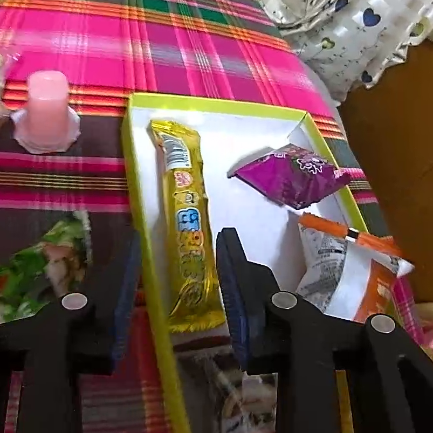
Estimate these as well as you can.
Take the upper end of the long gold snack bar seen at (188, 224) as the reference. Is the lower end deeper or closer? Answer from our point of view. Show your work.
Ends: lower (196, 331); upper (179, 117)
Axis, upper to lower (right, down, forward): [0.12, 0.91, -0.39]
Result: Closer
